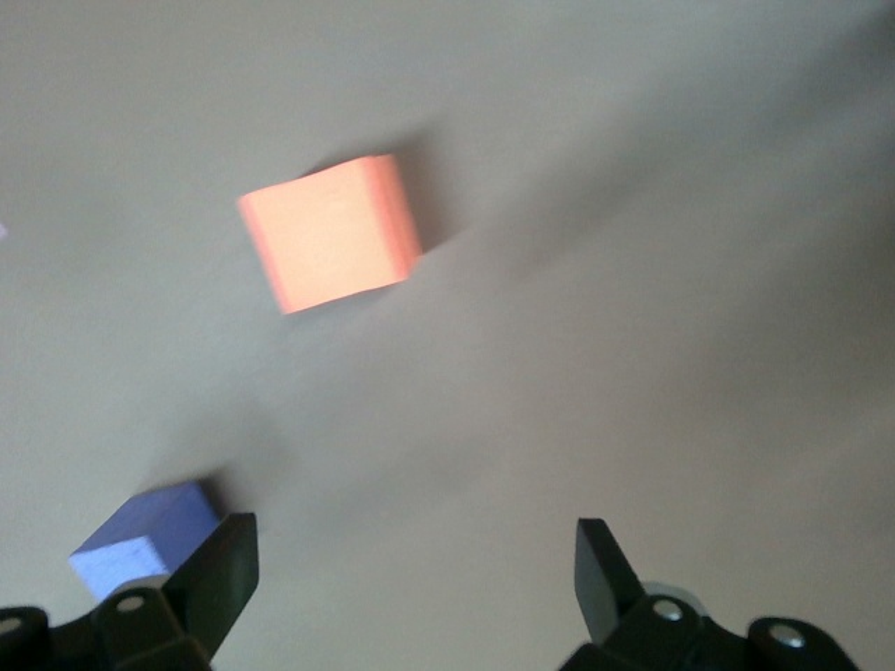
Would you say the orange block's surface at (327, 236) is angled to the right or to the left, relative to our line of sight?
To the left
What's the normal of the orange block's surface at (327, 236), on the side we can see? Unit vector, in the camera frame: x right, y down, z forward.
x=-0.09, y=0.33, z=-0.94
